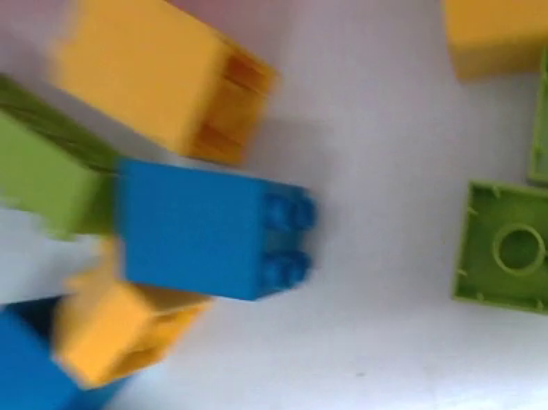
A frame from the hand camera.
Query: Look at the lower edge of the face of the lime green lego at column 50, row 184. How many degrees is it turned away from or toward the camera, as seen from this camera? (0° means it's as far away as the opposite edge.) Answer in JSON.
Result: {"direction": "none", "degrees": 0}
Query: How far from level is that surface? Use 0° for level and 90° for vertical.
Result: 2 degrees.
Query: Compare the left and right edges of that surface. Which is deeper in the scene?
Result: Left.
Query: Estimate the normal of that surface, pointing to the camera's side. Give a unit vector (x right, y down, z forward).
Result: x=-0.38, y=0.00, z=-0.93
